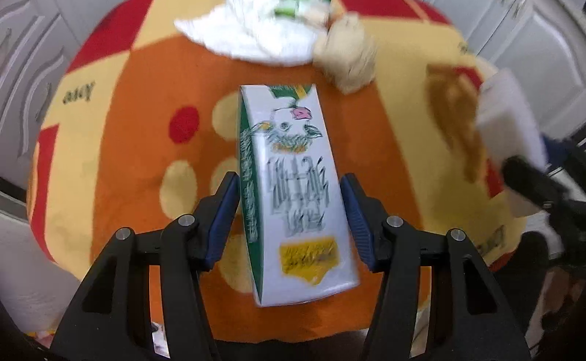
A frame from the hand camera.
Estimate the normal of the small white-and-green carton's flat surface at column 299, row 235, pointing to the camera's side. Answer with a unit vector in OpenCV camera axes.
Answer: (0.16, -0.26, -0.95)
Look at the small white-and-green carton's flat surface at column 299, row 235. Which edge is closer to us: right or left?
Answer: left
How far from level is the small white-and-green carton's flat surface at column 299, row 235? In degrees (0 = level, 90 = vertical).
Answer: 6°
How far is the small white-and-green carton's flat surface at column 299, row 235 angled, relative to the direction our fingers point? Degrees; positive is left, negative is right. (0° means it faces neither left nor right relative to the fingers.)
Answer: -11
